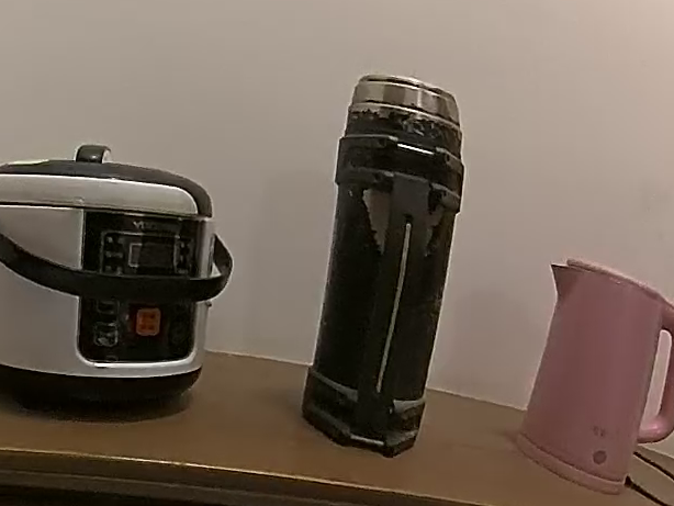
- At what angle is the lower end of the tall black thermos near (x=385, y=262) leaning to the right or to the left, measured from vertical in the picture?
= 8 degrees left
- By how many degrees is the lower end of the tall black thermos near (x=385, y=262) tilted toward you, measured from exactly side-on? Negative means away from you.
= 1
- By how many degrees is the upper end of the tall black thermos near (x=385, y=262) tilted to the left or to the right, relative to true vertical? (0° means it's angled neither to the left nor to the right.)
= 2 degrees left
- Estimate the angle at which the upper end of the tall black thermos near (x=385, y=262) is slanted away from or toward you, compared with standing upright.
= 2 degrees away
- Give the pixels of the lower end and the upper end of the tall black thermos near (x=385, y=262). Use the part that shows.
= (x=352, y=448) and (x=402, y=76)
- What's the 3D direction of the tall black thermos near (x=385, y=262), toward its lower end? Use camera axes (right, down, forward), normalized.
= x=-0.16, y=0.99, z=-0.01
